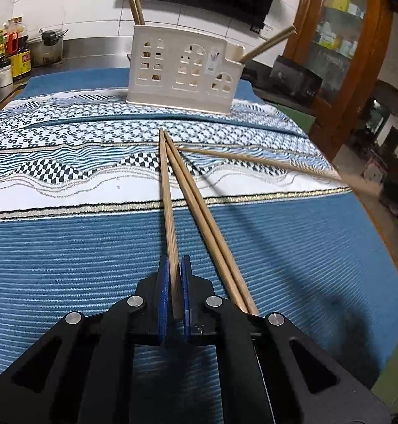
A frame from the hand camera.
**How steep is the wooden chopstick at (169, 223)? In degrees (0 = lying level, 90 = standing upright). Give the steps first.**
Ends: upper (160, 128); lower (179, 319)
Axis, lower to upper (right, down, forward): [-0.17, -0.75, 0.63]
Up: [0.27, -0.61, -0.75]
Result: 4°

